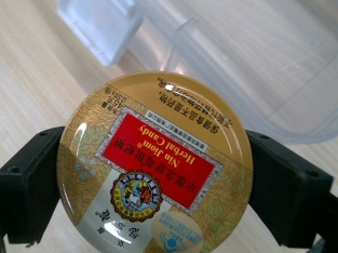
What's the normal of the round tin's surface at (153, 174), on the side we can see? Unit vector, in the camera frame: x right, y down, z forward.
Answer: (0.13, -0.05, -0.99)
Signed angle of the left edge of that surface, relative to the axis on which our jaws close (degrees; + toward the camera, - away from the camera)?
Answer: -3
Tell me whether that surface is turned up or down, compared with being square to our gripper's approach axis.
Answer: up
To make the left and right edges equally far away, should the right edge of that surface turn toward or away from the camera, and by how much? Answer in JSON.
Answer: {"turn": "toward", "degrees": 4}
